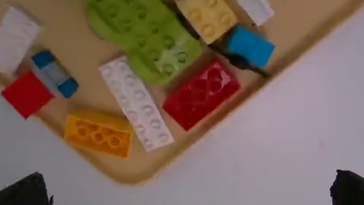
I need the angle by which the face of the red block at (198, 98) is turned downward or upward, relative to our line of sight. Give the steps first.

Normal (right, down, forward): x=-0.04, y=0.46, z=-0.89
Result: 27° downward

